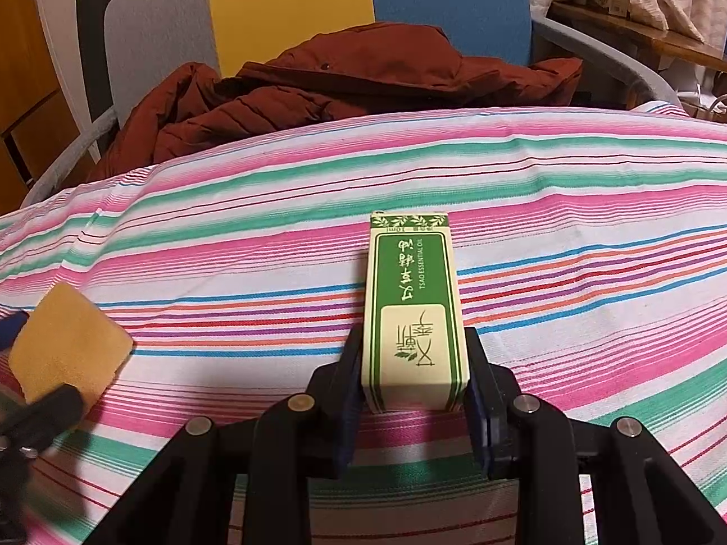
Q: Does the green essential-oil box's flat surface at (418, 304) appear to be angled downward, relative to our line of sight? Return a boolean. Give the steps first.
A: Normal (right, down, forward): (-0.12, -0.62, -0.78)
Result: False
